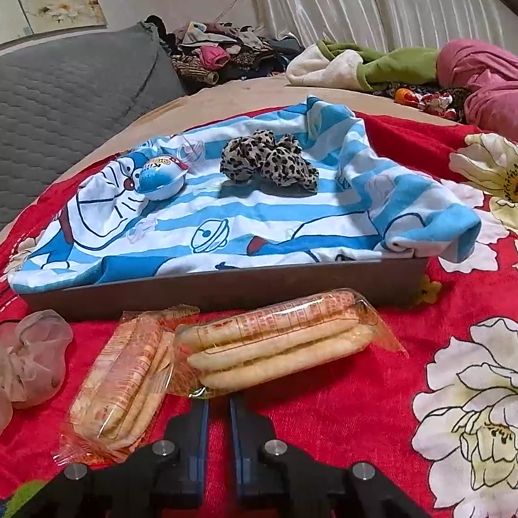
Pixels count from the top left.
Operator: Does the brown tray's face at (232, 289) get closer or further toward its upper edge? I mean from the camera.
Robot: Closer
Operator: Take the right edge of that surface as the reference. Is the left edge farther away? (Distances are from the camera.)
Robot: Yes
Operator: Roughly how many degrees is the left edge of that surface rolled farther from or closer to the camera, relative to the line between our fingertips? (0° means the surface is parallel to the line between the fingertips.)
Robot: 11° farther
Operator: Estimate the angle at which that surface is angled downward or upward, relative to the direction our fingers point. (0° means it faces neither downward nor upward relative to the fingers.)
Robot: 30° down
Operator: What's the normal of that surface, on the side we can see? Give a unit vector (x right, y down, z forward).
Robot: (-0.09, 0.53, -0.84)
